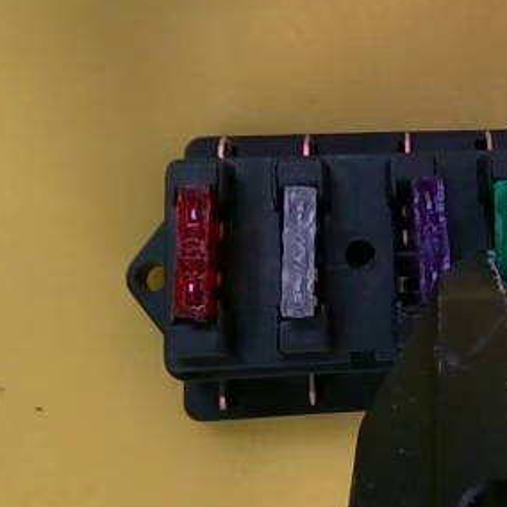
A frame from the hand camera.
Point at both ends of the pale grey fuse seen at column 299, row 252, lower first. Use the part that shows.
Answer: column 297, row 318 and column 301, row 186
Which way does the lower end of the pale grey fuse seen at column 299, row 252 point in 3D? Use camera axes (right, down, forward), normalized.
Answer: [-0.04, 0.98, -0.17]
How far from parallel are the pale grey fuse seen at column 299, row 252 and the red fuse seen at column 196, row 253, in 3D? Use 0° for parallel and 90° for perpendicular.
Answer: 2 degrees.
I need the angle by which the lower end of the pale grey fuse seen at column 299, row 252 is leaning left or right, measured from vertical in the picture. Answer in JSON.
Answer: {"direction": "left", "degrees": 2}
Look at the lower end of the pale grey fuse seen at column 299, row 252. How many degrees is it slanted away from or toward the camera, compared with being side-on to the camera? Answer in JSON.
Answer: {"direction": "toward", "degrees": 10}
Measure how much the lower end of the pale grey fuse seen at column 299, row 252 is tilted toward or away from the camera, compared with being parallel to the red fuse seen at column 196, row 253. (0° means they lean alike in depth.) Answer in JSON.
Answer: {"direction": "toward", "degrees": 1}
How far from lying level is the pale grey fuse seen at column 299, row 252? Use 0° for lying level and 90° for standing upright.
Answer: 3 degrees.
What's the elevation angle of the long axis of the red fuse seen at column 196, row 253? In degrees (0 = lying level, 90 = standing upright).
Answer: 2 degrees.
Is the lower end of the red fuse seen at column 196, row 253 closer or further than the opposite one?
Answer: Closer.
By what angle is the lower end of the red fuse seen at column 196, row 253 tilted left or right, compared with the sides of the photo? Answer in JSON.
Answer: {"direction": "left", "degrees": 1}
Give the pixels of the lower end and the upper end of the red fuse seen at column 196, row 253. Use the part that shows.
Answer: column 194, row 322 and column 198, row 184
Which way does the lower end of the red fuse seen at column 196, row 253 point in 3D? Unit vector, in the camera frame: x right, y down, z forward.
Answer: [0.00, 0.99, -0.15]
